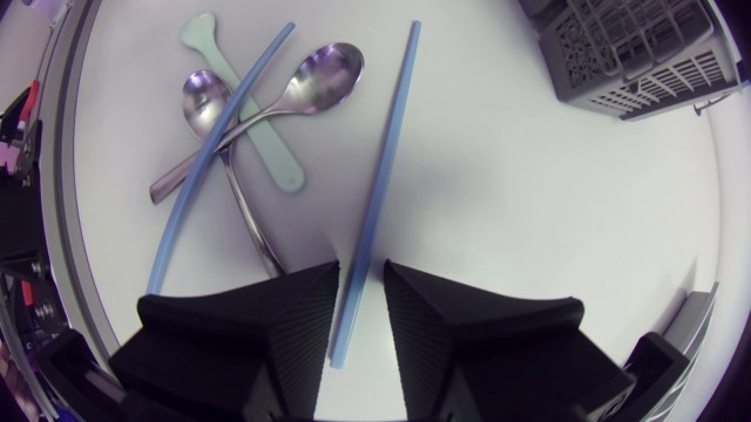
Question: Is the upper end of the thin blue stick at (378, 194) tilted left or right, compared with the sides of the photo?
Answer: right

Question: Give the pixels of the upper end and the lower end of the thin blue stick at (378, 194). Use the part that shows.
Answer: (418, 21) and (334, 367)

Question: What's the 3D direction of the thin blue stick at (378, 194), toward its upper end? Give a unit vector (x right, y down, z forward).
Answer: [0.24, -0.97, 0.00]

